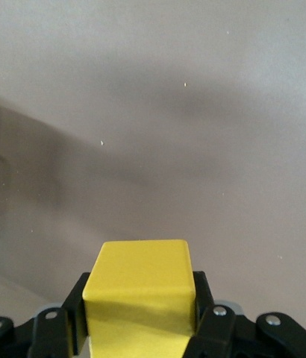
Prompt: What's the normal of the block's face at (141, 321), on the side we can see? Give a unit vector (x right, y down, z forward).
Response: (-0.06, 0.32, -0.95)

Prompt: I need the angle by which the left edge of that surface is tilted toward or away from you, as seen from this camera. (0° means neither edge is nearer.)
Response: 7° away

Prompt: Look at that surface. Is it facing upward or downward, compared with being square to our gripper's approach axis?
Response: down

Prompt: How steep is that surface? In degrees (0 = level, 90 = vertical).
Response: 17°

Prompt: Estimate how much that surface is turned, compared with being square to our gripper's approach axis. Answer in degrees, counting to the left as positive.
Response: 2

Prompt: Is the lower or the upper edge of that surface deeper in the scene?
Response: lower

